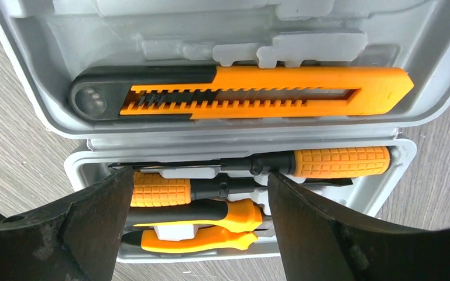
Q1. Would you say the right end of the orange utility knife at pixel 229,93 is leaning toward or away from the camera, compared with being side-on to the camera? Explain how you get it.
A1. Ends: right 411,92; left 68,95
Axis, left to right (right, down, forward): [0.99, -0.01, 0.10]
Result: Away

